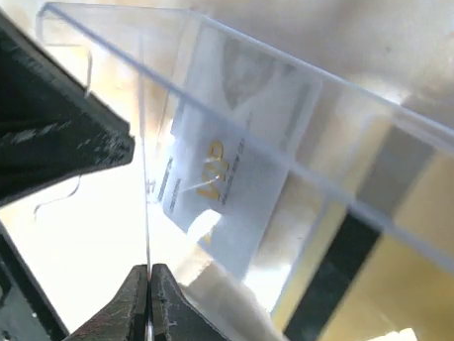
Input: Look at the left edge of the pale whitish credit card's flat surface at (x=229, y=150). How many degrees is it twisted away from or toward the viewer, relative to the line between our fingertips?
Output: 43 degrees away from the viewer.
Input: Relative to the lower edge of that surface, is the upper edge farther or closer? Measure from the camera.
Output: Closer.
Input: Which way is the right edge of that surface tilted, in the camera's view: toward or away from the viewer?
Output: Toward the viewer.
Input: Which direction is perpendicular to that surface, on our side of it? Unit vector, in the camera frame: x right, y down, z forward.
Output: x=-0.56, y=0.23, z=-0.79
